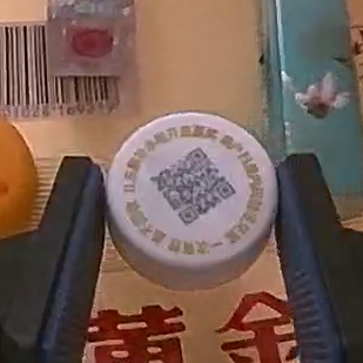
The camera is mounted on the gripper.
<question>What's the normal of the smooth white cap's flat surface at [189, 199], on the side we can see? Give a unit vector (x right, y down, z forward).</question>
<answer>(0.00, -0.41, -0.91)</answer>
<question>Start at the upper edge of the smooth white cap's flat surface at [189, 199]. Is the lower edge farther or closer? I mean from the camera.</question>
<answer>closer</answer>
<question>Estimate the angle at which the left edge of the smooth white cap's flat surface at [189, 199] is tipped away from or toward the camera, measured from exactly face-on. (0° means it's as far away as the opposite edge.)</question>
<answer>toward the camera by 1 deg</answer>
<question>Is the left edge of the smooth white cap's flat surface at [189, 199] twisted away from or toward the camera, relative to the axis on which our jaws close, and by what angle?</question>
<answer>0 deg</answer>
